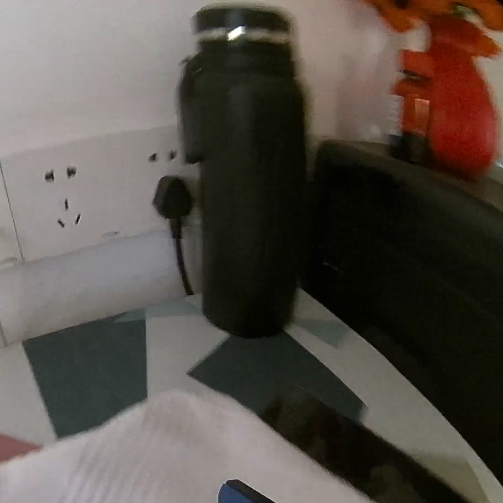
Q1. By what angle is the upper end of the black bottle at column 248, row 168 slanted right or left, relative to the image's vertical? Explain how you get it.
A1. Ends: upper column 222, row 4; lower column 252, row 337
Result: left by 5 degrees

